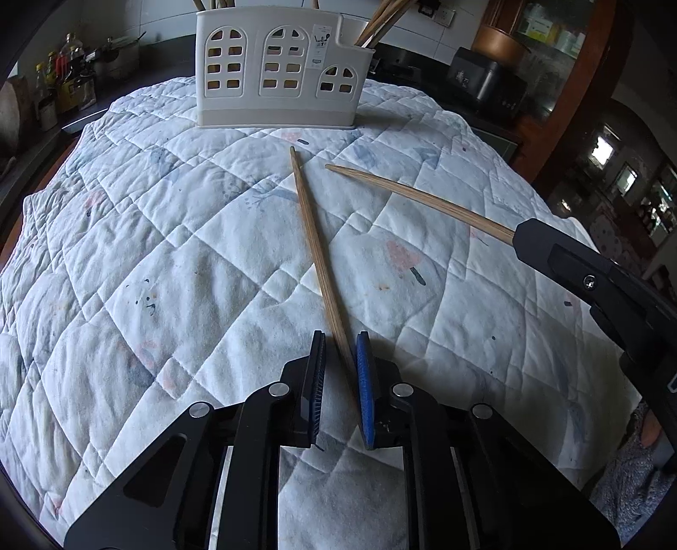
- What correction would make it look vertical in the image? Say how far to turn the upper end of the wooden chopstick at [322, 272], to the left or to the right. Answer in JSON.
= {"turn": "right", "degrees": 15}
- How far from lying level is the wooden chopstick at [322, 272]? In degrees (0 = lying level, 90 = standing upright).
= 0°
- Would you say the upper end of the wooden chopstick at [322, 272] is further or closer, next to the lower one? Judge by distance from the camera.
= Further
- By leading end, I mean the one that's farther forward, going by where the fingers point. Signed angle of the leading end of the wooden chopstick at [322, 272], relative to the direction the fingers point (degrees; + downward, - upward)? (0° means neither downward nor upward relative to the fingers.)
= -42
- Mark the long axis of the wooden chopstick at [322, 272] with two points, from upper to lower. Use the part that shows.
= [291, 146] and [357, 397]
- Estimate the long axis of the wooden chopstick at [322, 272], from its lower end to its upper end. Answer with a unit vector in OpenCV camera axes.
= [-0.24, -0.82, 0.52]
